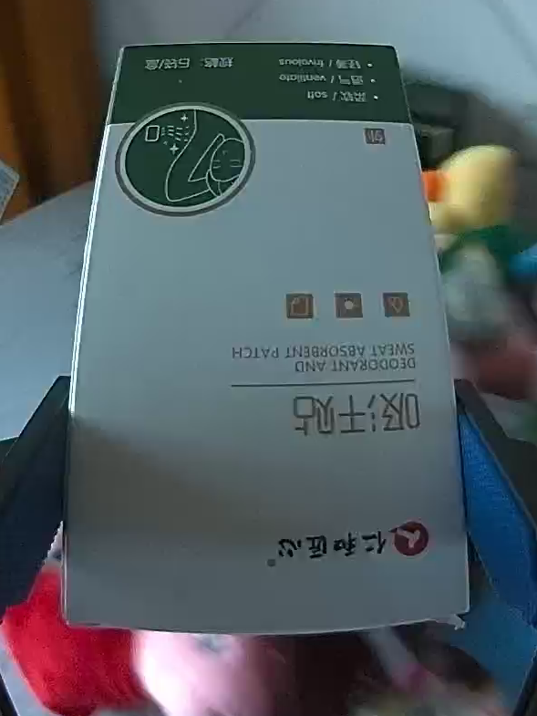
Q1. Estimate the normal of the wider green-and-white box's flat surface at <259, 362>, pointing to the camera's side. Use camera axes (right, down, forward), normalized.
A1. [0.00, -0.23, -0.97]

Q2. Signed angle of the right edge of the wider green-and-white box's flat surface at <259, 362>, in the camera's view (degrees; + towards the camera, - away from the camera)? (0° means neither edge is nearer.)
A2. 1

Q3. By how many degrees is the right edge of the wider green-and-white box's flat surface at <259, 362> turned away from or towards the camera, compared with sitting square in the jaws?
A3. 0 degrees

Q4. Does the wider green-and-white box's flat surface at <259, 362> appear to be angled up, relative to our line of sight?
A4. Yes

